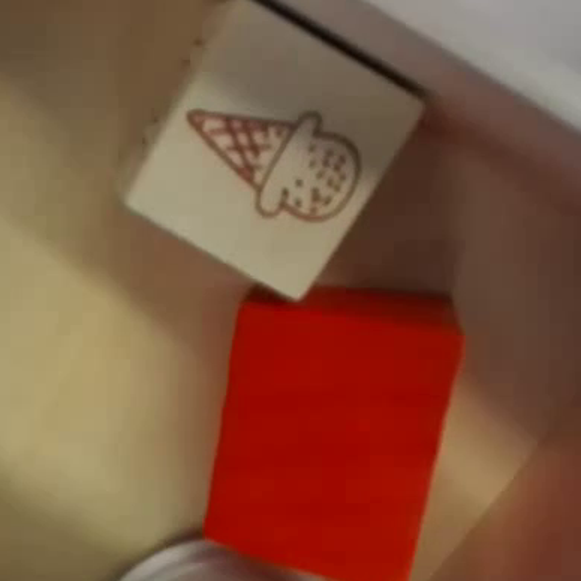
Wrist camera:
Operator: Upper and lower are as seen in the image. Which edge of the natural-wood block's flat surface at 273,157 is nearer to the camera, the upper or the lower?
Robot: The upper edge
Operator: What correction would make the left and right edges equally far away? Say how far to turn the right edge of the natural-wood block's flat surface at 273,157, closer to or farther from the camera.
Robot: Turn it 6 deg closer to the camera
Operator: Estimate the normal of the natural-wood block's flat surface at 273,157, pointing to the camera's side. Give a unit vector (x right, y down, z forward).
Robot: x=0.12, y=0.28, z=-0.95
